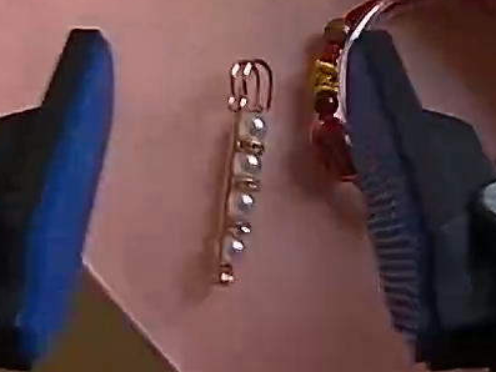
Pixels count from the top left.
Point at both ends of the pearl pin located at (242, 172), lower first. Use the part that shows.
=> (226, 285) and (257, 59)
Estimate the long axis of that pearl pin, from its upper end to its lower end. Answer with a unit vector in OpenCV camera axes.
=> [-0.12, 0.98, -0.14]
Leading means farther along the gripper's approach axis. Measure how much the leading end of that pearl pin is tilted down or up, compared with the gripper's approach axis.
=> up by 43°
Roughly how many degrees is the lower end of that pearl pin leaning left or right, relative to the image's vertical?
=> left by 8°
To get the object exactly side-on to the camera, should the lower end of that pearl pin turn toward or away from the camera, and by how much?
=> turn it away from the camera by 9°
